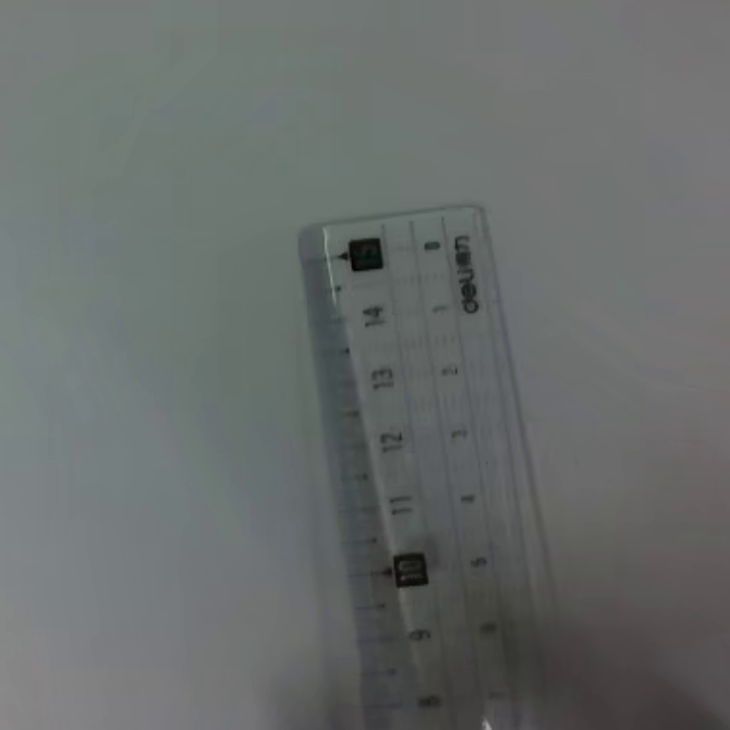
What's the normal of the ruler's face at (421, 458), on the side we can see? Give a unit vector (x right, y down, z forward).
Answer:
x=0.11, y=0.07, z=-0.99
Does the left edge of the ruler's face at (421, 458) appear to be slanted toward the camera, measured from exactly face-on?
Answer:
Yes
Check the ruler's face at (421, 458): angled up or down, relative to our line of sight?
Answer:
Down
